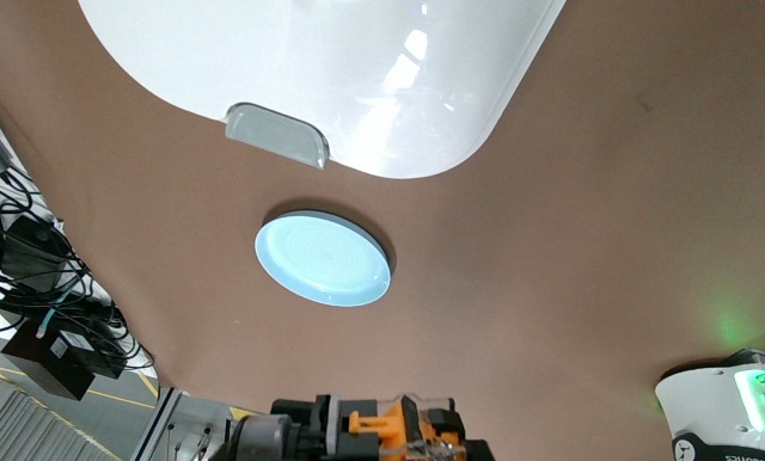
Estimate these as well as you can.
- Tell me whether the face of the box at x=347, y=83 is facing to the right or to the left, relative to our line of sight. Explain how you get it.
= Normal (right, down, forward): (-0.18, 0.69, -0.70)
Result: Left.
